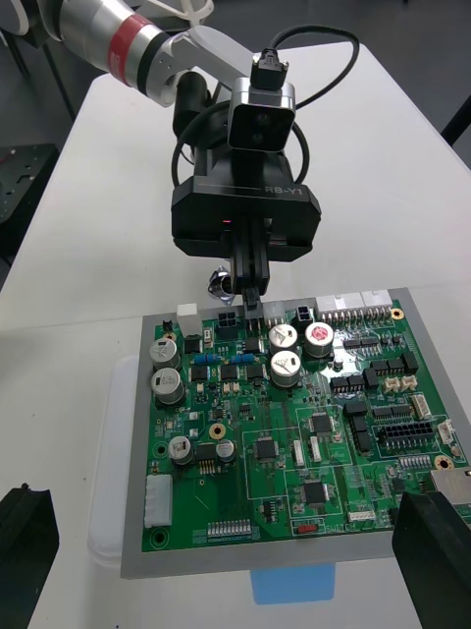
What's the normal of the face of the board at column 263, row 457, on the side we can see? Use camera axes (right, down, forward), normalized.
x=-0.09, y=-0.61, z=-0.79
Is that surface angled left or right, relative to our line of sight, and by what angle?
left by 2°
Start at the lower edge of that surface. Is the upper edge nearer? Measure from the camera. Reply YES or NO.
NO
